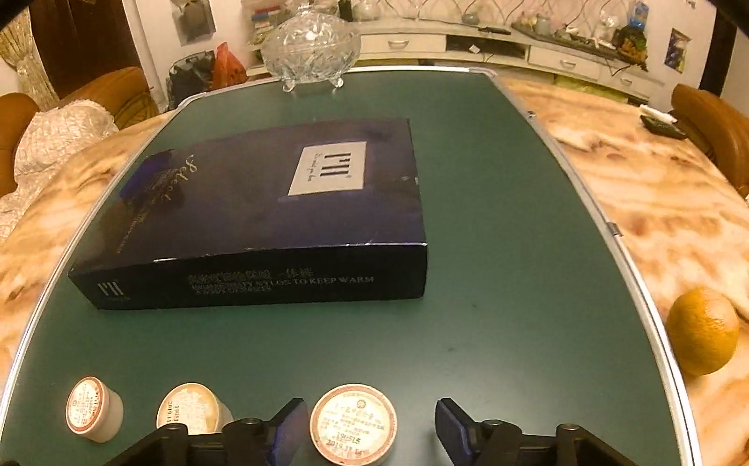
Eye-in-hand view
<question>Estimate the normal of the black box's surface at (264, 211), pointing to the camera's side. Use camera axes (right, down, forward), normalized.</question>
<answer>[-0.05, -0.72, -0.69]</answer>
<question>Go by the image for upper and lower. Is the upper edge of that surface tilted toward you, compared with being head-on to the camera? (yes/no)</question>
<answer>no</answer>
